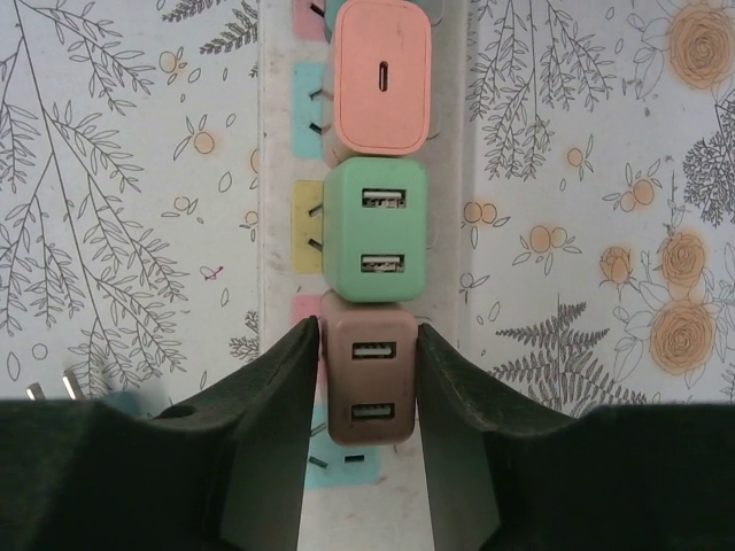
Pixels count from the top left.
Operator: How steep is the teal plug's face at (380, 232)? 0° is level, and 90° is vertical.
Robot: 1 degree
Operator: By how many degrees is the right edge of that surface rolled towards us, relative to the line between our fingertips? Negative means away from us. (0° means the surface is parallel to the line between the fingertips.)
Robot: -10
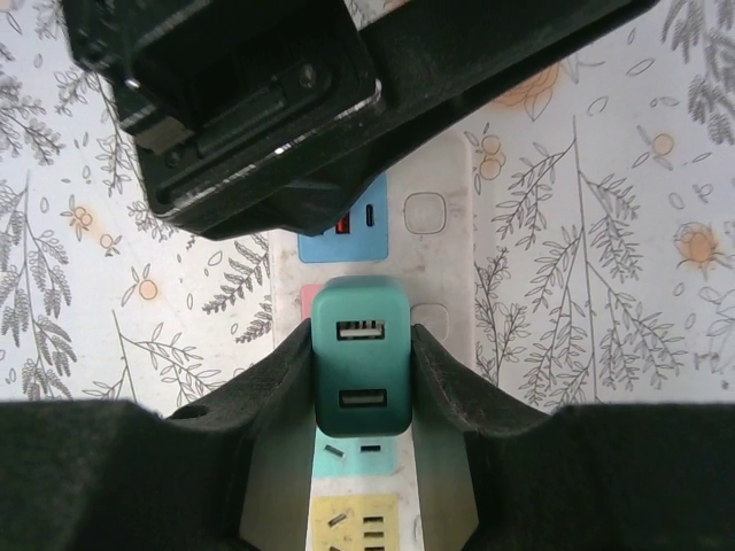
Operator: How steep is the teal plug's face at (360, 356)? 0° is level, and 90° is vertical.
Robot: 4 degrees
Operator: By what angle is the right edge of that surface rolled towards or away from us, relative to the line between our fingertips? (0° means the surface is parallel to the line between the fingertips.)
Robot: 1 degree towards
